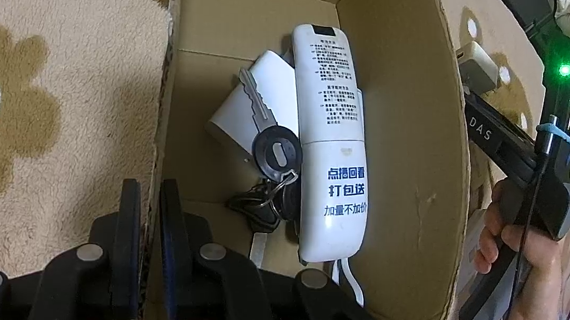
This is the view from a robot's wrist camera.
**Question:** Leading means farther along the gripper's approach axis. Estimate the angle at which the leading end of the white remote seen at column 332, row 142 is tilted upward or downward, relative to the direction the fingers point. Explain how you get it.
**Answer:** Ends: upper column 317, row 22; lower column 331, row 262
Axis, lower to upper (right, down, forward): [-0.02, -0.99, 0.16]
Fingers: [-0.39, -0.42, 0.82]
Result: 56° up.

